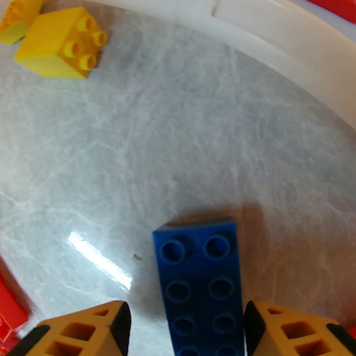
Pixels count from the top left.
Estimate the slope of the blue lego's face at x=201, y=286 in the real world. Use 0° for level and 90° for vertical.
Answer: 2 deg.
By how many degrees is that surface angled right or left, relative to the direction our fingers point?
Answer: Left by 8 deg.
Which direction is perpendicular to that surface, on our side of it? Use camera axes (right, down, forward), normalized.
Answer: x=-0.14, y=-0.07, z=-0.99
